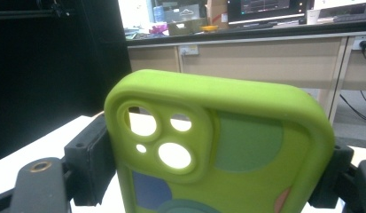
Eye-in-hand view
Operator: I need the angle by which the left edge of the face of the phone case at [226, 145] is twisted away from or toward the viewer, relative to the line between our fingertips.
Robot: 14 degrees away from the viewer
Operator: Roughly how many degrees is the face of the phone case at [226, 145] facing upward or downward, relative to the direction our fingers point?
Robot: 8 degrees downward
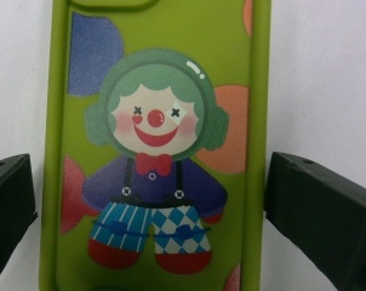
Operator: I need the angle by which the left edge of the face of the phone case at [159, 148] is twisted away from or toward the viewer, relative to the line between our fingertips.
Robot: 4 degrees away from the viewer
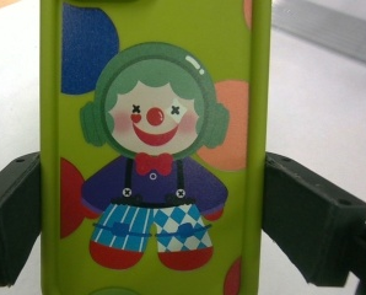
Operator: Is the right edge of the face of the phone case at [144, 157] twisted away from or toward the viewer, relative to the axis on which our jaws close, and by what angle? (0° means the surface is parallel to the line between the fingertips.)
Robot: 0 degrees
